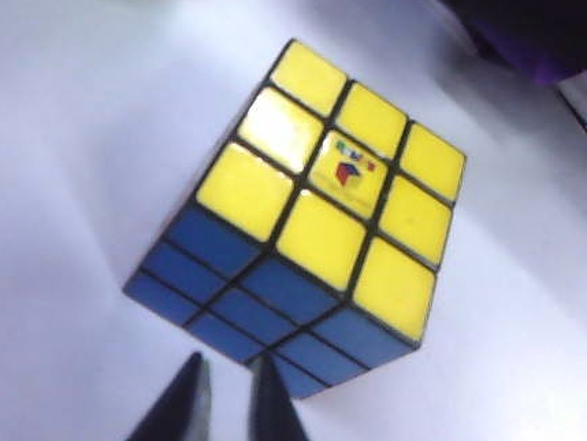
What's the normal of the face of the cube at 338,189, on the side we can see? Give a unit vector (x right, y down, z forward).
x=0.39, y=-0.32, z=-0.86
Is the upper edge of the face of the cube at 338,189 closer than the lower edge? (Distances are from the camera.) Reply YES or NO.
NO
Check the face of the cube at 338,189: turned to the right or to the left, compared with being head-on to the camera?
To the right.
